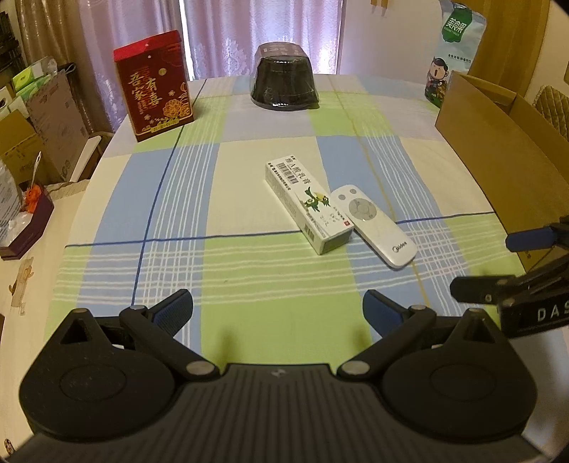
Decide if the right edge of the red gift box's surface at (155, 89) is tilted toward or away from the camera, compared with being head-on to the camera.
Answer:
Away
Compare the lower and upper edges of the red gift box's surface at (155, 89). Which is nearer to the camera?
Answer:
Upper
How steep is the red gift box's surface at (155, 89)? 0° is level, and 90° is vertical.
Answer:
89°
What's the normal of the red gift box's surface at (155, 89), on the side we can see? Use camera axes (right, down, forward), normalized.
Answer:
x=0.54, y=0.68, z=-0.50
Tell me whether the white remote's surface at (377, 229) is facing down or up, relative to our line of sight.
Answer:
Up
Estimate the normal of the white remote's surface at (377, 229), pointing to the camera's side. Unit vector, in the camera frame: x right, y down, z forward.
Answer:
x=0.00, y=-0.57, z=-0.82
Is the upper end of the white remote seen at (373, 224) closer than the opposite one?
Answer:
Nope
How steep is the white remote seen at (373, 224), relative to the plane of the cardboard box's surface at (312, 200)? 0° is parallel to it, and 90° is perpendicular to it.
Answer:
0°
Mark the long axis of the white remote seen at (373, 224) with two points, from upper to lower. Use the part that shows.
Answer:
(338, 185) and (407, 264)
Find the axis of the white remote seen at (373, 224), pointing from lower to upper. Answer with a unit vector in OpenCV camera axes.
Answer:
x=-0.50, y=-0.71, z=0.50
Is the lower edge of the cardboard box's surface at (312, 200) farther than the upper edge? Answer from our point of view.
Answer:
Nope
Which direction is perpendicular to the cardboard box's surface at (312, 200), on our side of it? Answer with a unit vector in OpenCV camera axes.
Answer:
x=0.02, y=-0.58, z=-0.81
